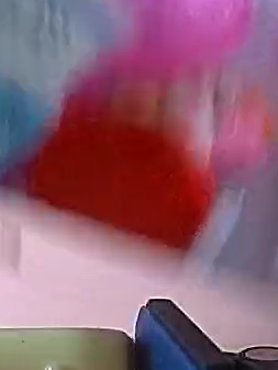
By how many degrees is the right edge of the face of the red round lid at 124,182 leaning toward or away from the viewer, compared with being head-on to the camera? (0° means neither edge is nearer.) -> Away by 11°
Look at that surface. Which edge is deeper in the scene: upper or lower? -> Upper
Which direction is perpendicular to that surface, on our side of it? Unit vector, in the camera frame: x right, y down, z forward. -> (0.19, -0.41, -0.89)
